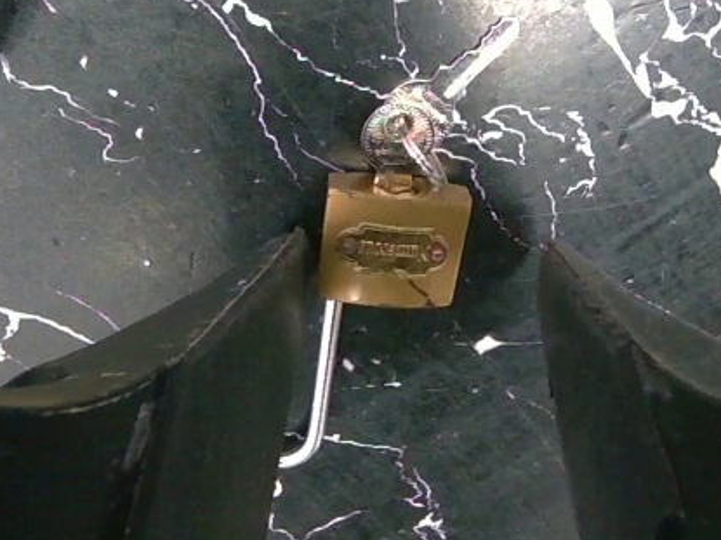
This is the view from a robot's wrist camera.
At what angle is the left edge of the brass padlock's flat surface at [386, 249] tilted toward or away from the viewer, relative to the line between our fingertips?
1° toward the viewer.

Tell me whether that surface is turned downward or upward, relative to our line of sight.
Downward.

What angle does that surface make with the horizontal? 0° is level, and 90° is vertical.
10°.

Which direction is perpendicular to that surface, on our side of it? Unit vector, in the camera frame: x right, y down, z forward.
[-0.08, 0.45, -0.89]

